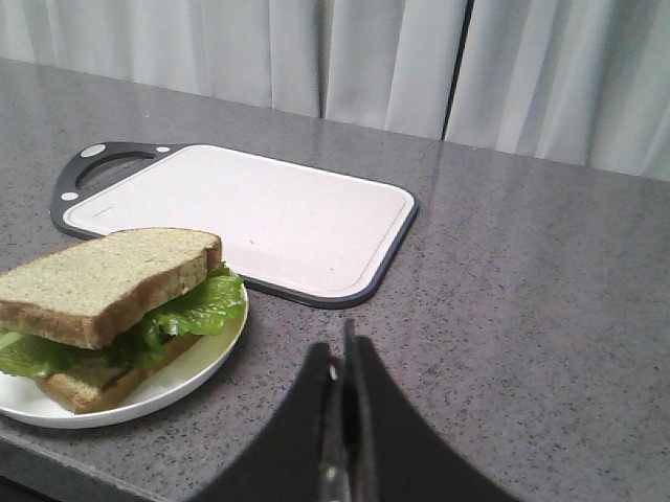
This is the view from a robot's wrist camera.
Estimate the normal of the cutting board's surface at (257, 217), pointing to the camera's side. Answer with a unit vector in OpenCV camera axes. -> (0.08, -0.84, -0.53)
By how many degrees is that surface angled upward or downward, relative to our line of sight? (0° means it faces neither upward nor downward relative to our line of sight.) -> up by 61°
